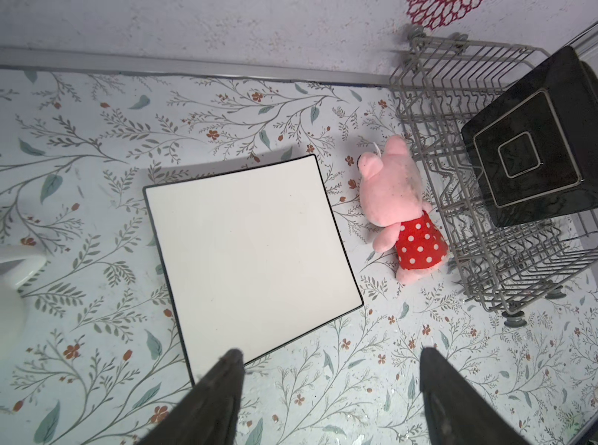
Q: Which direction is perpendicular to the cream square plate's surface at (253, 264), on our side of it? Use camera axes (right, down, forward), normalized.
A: (0.24, -0.23, -0.94)
